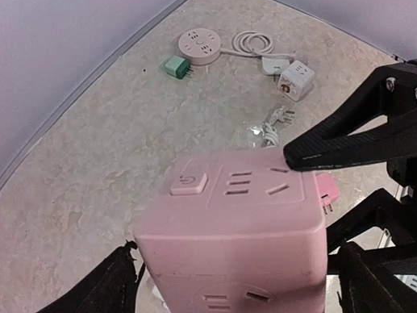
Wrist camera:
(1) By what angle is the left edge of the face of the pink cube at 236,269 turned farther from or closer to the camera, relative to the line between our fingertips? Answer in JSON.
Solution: {"direction": "farther", "degrees": 7}
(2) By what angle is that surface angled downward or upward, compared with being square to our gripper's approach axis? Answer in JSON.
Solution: {"direction": "up", "degrees": 7}
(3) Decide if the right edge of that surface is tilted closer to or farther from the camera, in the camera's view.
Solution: closer
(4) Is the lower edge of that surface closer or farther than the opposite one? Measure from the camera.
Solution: farther
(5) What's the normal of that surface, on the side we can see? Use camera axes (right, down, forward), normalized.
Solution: (-0.20, 0.44, -0.87)
